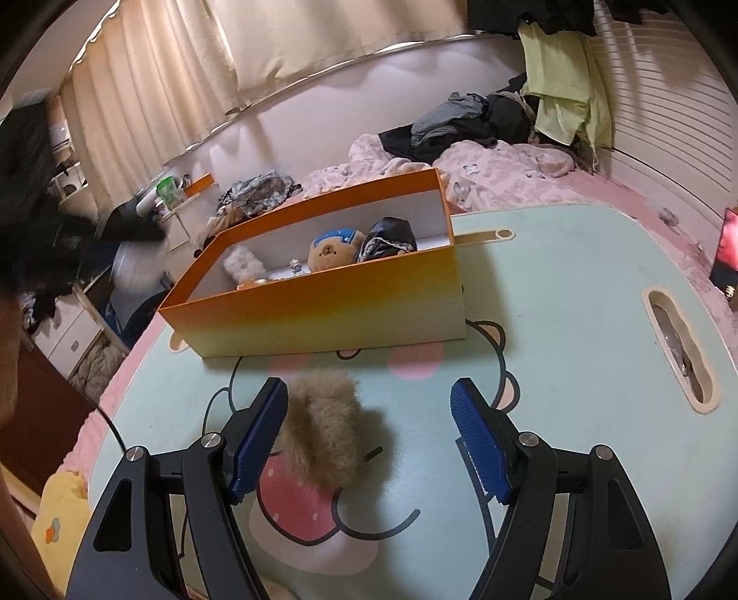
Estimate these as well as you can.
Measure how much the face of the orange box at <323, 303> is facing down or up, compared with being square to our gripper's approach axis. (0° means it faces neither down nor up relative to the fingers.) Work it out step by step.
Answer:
Normal (right, down, forward): [-0.14, 0.67, -0.73]
Fingers: [-0.01, -0.22, 0.98]
Result: Down by 30°.
